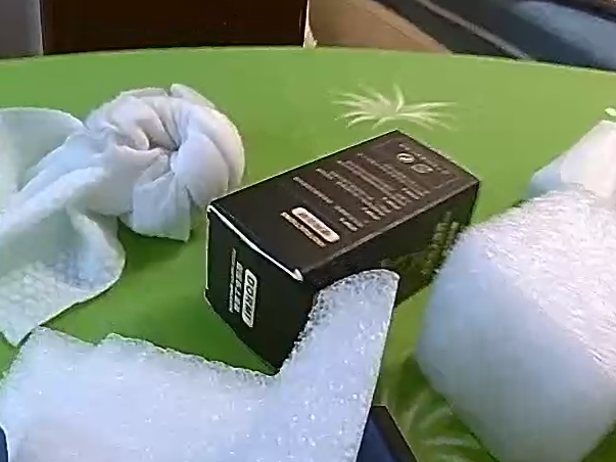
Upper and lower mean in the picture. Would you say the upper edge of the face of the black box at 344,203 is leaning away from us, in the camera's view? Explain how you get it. Normal (right, down, forward): x=0.13, y=-0.77, z=-0.62
Result: Yes
